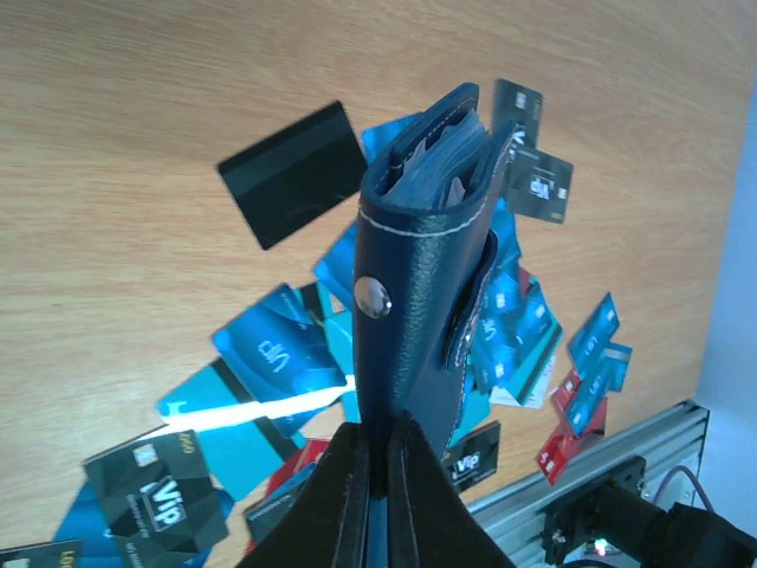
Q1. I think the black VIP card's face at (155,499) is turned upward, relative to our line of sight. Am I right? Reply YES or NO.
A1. NO

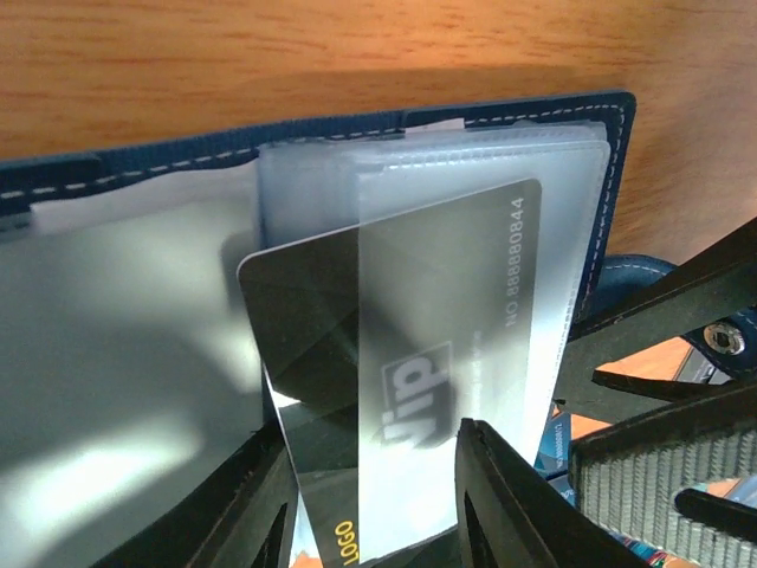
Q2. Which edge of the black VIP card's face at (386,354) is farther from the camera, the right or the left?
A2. Right.

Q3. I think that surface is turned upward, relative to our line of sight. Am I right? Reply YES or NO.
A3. NO

